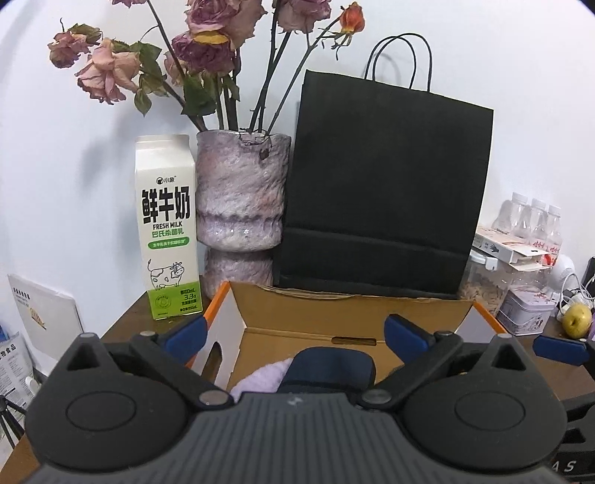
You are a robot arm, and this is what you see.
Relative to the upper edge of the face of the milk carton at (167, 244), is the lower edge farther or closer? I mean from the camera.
Farther

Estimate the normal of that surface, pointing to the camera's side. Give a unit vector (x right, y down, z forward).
(0.53, 0.32, -0.78)

